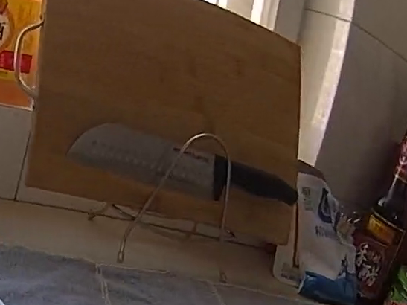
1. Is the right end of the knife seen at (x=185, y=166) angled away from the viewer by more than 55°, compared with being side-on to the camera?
no
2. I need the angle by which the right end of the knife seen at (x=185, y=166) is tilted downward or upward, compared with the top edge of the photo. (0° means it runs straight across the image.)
downward by 13°
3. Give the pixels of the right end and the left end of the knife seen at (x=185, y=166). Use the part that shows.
(x=297, y=196) and (x=69, y=142)
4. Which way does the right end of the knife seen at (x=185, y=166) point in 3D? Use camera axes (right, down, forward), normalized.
[0.84, 0.17, 0.52]
